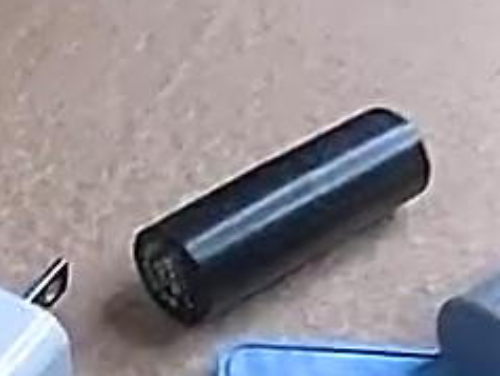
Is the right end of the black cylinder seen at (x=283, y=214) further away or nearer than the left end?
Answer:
further away
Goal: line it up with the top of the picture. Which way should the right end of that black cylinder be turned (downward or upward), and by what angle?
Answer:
turn it down by 31°
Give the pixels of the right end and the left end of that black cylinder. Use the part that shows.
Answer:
(x=420, y=133) and (x=147, y=297)
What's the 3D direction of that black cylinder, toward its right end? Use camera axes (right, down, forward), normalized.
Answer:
(0.71, -0.43, 0.56)
